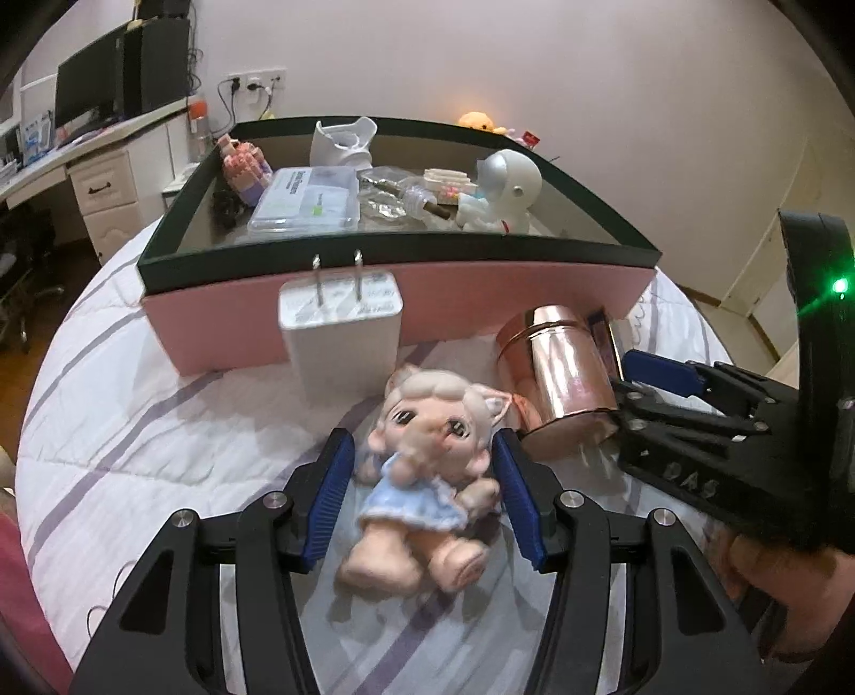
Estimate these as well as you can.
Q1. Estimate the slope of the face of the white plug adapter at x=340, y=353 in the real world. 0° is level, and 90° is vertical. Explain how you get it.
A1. Normal (right, down, forward): x=0.32, y=0.73, z=-0.60
Up: x=0.21, y=-0.66, z=-0.72
Result: 89 degrees

